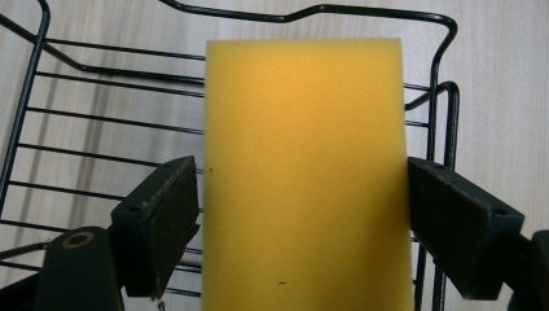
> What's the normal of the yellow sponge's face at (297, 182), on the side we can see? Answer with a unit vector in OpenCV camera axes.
(-0.01, -0.10, -1.00)
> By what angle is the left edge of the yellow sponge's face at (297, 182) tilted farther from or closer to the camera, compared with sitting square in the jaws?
farther from the camera by 1°
